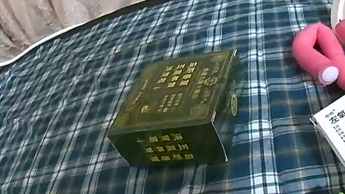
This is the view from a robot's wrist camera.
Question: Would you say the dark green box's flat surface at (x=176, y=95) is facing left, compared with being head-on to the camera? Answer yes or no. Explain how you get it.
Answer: Normal (right, down, forward): (-0.36, -0.76, -0.55)
Result: Yes.

